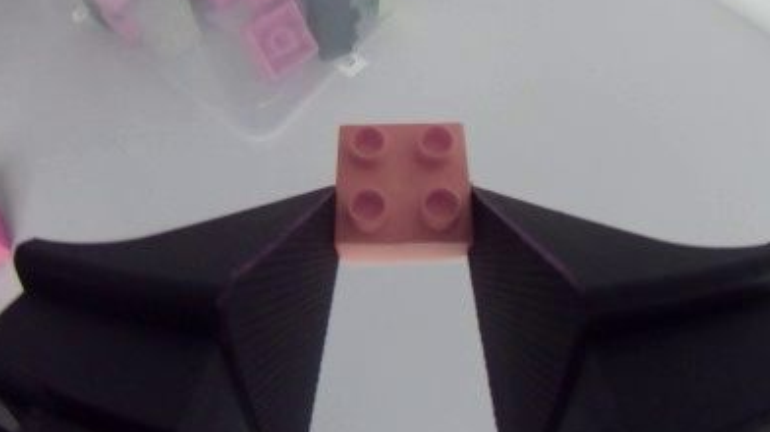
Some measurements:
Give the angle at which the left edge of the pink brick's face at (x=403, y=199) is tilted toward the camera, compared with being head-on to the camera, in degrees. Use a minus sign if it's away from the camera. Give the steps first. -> Normal (right, down, forward): (-0.07, -0.26, -0.96)
Result: -2
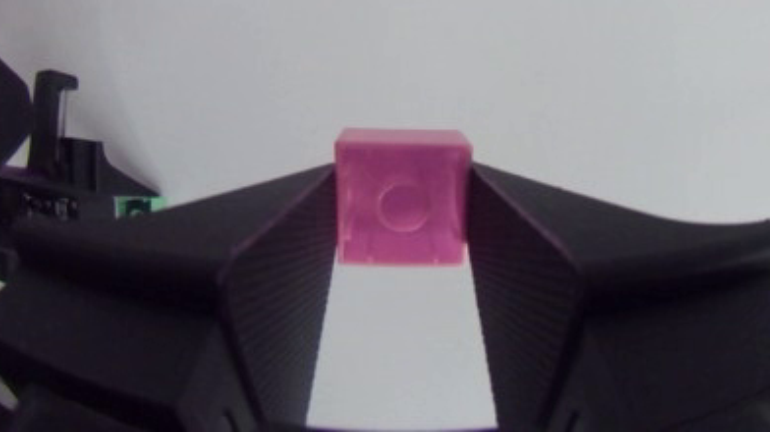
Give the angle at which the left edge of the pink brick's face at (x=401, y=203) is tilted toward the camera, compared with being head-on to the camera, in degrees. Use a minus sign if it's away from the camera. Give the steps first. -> Normal (right, down, forward): (-0.07, 0.34, -0.94)
Result: -2
